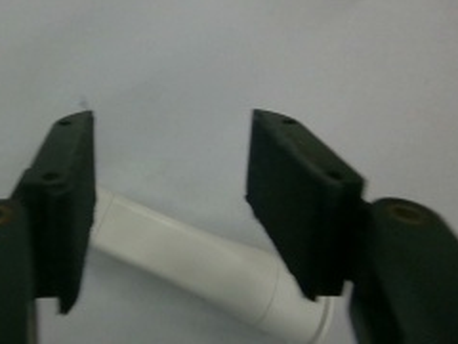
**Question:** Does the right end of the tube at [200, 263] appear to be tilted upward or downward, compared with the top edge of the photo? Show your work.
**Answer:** Ends: right [328, 323]; left [90, 212]
Result: down

